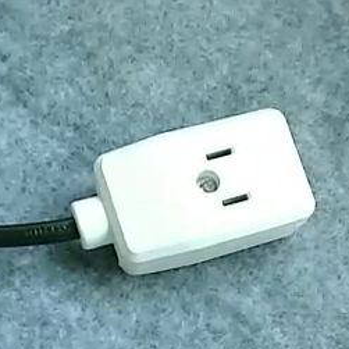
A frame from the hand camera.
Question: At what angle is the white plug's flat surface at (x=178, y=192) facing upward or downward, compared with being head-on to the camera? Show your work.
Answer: Normal (right, down, forward): x=0.08, y=-0.38, z=-0.92
Result: 21° upward

